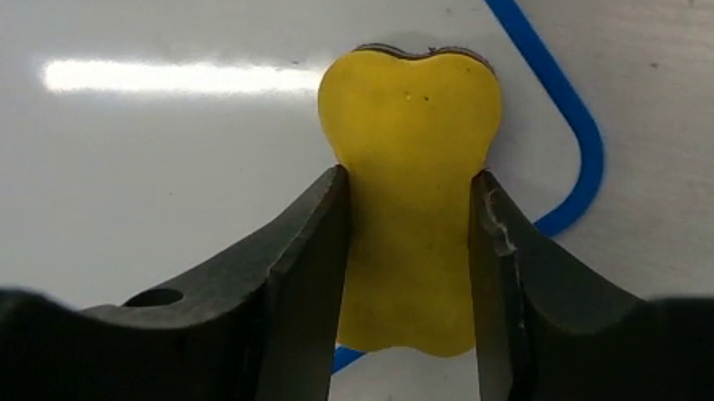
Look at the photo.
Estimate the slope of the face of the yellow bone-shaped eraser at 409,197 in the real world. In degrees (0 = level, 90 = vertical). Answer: 27°
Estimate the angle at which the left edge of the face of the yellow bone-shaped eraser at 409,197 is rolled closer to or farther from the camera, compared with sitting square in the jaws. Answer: Farther by 2°
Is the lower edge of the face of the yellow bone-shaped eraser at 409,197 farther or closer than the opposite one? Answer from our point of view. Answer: Farther
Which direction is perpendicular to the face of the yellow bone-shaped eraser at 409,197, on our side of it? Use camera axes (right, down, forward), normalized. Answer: [-0.15, 0.38, -0.91]
